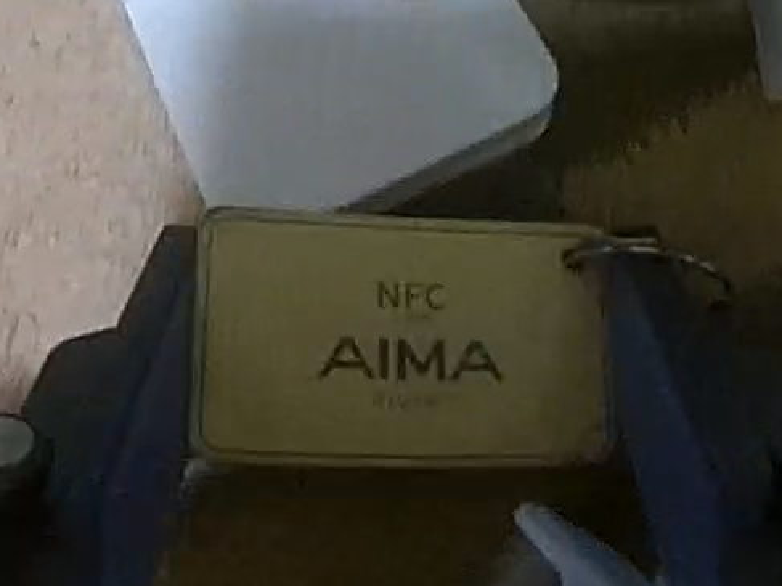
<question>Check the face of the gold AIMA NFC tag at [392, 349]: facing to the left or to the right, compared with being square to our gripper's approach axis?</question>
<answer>To the right</answer>
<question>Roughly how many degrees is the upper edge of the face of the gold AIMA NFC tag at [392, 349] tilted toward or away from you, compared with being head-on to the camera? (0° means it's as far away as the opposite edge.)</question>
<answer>0 degrees</answer>
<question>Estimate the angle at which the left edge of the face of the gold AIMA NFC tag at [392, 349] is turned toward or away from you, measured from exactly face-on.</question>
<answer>Toward me by 7 degrees</answer>
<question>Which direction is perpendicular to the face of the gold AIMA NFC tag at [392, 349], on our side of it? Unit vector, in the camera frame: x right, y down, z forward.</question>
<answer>[0.11, -0.06, -0.99]</answer>
